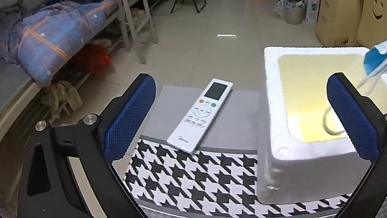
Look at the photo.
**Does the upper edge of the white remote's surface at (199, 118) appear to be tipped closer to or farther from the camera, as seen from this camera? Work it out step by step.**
Normal (right, down, forward): [-0.11, -0.66, -0.74]
Result: Farther.

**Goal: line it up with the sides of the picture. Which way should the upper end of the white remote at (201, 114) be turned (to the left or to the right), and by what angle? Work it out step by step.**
Ends: upper (224, 78); lower (178, 150)
Result: Turn it left by 32°.

